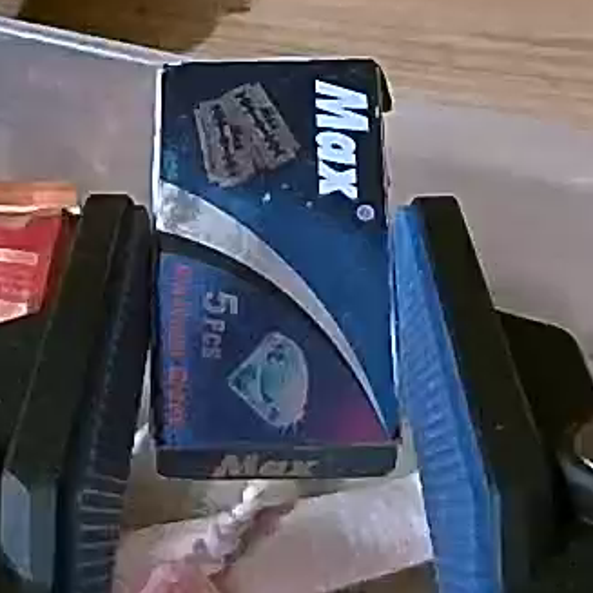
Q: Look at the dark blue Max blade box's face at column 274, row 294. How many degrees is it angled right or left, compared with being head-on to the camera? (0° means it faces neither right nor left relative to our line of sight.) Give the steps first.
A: Normal (right, down, forward): [0.08, -0.27, -0.96]
Result: right by 4°
